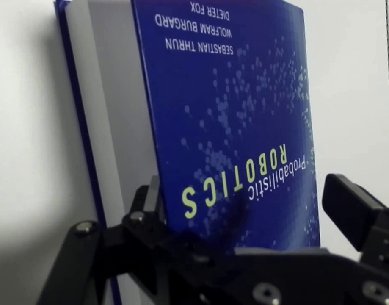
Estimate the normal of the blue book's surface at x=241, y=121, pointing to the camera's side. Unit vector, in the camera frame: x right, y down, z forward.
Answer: [0.72, -0.02, -0.69]
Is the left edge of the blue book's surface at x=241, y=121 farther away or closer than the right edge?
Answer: closer
